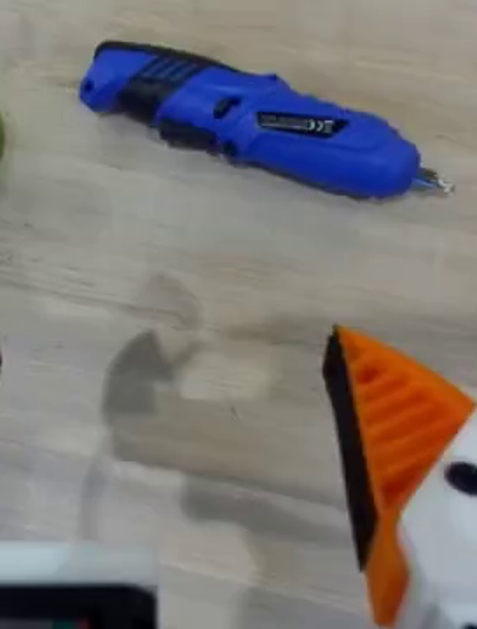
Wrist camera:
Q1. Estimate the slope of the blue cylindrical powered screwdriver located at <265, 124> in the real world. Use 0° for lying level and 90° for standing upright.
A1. 3°

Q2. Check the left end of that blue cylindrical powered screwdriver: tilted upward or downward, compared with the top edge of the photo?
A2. up

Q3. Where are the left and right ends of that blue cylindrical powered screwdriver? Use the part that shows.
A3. <87, 61> and <450, 191>

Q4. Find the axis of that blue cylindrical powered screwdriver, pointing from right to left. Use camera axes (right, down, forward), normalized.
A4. x=-0.92, y=-0.38, z=0.02

